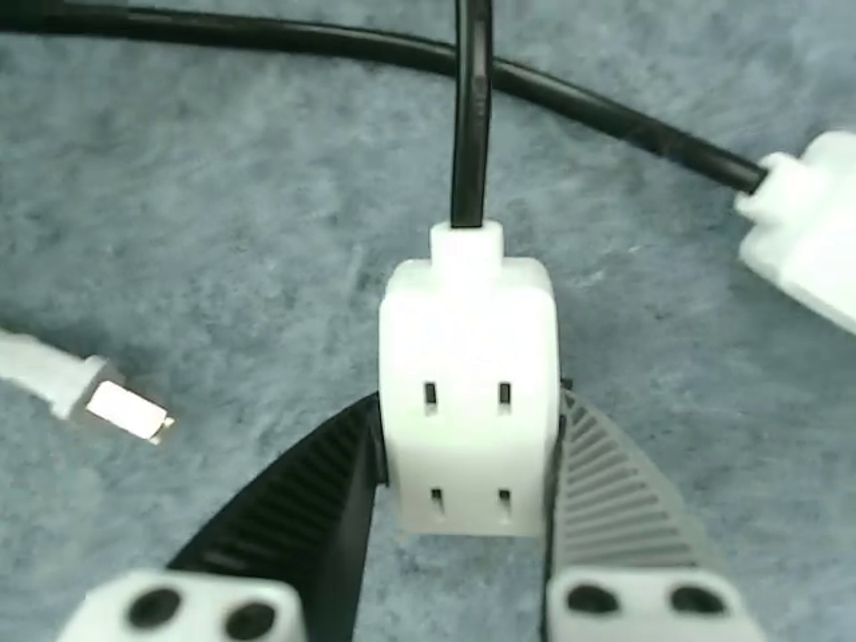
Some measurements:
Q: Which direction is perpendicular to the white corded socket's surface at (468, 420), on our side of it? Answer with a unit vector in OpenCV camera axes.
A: (-0.14, 0.33, -0.93)
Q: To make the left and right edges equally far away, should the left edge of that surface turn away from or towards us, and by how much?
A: Turn it towards us by 5°.
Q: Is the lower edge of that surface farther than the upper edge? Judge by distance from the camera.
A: Yep.
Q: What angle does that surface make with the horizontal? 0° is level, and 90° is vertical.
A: 8°.
